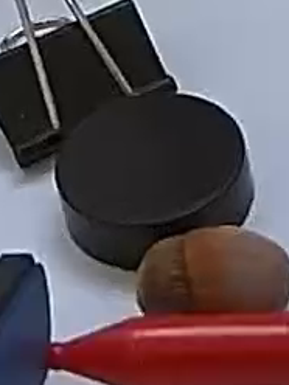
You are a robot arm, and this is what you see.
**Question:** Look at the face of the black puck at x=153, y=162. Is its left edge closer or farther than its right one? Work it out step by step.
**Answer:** Normal (right, down, forward): (-0.23, -0.63, -0.74)
Result: Farther

